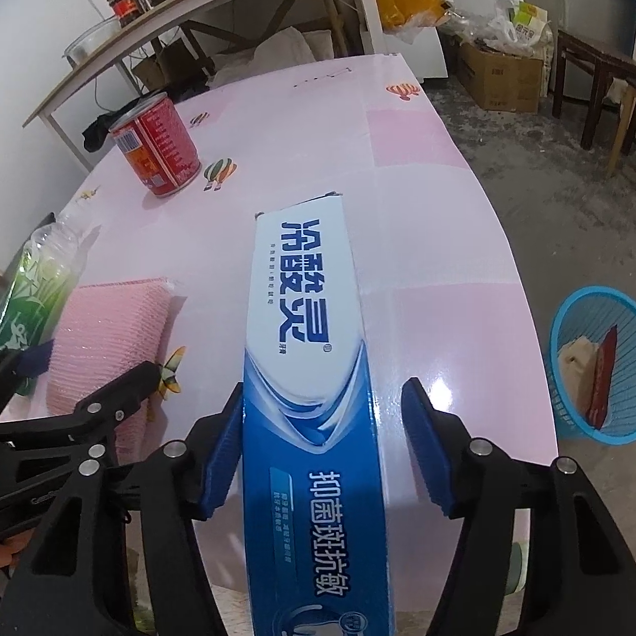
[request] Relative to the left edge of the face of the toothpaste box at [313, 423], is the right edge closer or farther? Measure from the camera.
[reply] Closer
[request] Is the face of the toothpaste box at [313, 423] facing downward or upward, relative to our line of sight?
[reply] Up
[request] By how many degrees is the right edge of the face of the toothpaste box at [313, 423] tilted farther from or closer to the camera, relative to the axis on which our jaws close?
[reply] 13° closer
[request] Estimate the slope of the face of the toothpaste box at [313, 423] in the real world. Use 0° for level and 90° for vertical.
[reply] 3°
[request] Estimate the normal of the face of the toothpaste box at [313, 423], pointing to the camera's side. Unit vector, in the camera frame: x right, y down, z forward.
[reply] x=-0.23, y=-0.50, z=-0.83
